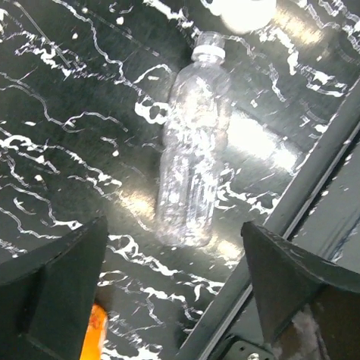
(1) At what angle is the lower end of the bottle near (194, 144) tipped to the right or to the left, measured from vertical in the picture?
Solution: Left by 8°.
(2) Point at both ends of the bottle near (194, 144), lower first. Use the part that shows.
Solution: (181, 247) and (209, 31)
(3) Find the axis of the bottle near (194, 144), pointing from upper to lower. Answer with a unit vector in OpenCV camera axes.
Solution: x=-0.13, y=0.99, z=-0.02
